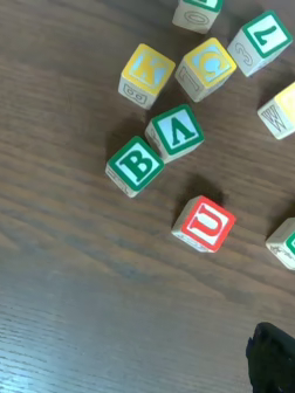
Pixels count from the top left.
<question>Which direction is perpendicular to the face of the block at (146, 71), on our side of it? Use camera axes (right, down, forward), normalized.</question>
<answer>(0.15, -0.10, -0.98)</answer>
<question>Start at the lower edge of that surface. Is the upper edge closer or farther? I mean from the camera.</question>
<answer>Farther.</answer>
